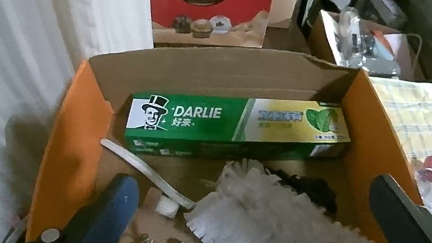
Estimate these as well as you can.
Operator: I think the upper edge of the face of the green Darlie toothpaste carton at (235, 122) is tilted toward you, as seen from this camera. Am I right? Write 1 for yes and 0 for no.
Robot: 0
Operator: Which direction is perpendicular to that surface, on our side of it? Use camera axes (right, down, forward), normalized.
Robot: x=0.04, y=-0.55, z=-0.83
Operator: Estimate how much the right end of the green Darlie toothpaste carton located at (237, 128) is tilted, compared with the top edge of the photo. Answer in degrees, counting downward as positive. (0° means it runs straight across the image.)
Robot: 3
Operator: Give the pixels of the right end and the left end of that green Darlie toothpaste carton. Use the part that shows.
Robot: (349, 132) and (125, 122)
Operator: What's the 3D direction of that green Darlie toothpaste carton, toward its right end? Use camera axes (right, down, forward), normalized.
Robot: x=1.00, y=0.05, z=0.01
